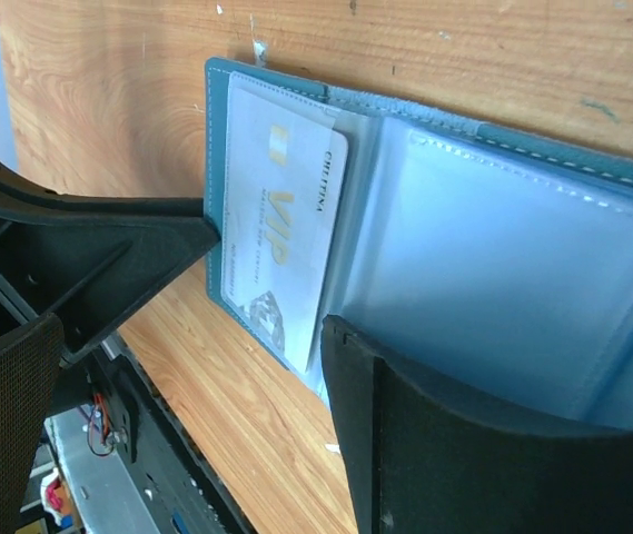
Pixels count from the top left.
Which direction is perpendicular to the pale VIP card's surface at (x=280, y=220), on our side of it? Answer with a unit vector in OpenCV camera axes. x=-0.76, y=0.23, z=-0.61
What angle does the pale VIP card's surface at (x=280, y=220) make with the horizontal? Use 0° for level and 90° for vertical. 3 degrees
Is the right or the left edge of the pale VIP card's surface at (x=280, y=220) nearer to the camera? right
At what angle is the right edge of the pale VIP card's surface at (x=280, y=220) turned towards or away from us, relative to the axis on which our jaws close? 61 degrees towards
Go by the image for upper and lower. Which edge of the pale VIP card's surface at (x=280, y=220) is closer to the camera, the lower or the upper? upper
